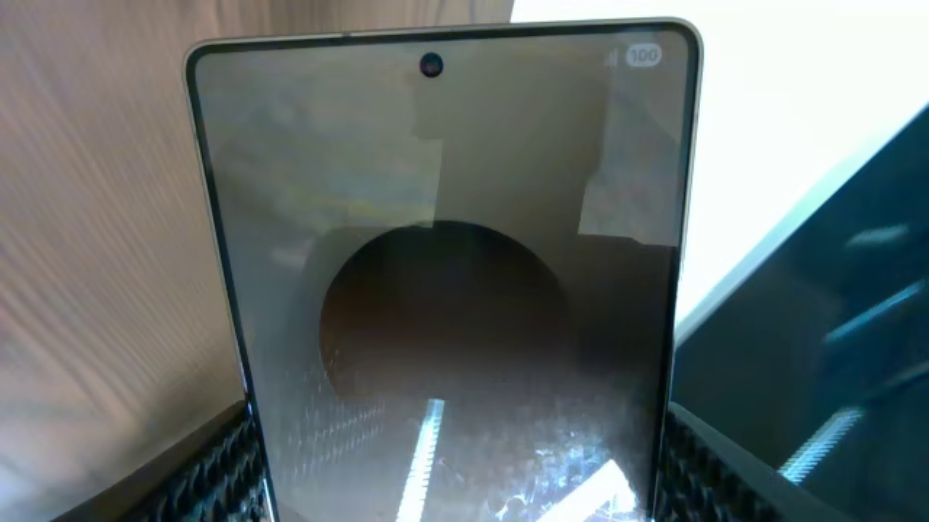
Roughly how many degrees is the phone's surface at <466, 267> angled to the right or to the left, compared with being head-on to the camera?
Left by 3°
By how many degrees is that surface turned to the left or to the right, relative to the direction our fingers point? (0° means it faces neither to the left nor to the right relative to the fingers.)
Left by 3°
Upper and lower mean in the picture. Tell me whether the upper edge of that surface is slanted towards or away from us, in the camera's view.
Towards
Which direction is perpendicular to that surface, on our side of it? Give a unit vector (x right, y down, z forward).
(-0.06, 0.29, -0.95)
